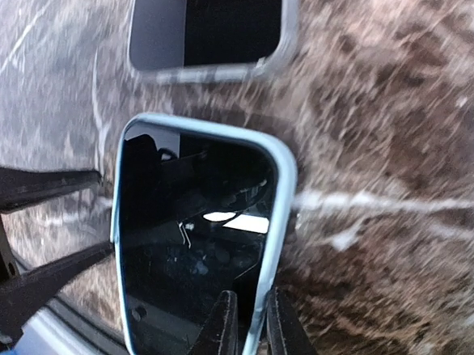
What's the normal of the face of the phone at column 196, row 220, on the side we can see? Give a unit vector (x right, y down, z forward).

[-0.42, 0.11, -0.90]

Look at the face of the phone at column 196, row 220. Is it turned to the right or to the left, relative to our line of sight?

Left.

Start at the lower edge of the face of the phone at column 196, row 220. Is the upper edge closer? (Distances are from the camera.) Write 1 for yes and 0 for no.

1

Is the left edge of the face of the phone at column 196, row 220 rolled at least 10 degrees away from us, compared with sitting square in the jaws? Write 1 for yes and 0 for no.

1

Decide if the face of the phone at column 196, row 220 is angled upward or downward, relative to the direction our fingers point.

Up.

